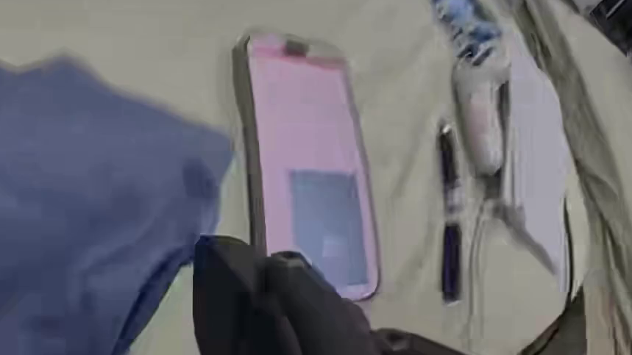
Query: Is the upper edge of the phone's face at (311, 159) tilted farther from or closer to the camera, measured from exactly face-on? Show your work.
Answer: Normal (right, down, forward): [0.61, -0.33, -0.72]
Result: farther
